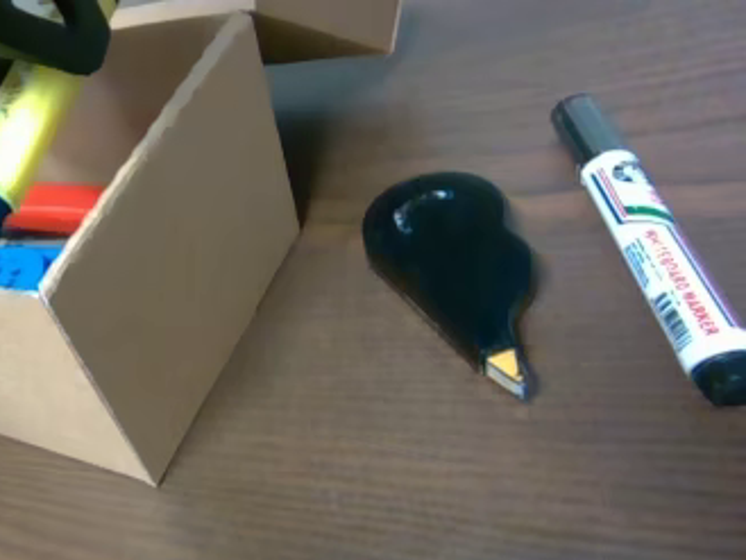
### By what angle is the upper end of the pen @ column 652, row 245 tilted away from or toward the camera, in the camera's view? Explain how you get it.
Ends: upper column 567, row 98; lower column 743, row 402
Axis, lower to upper (right, down, forward): x=-0.14, y=-0.67, z=0.73
Result: away from the camera by 45 degrees

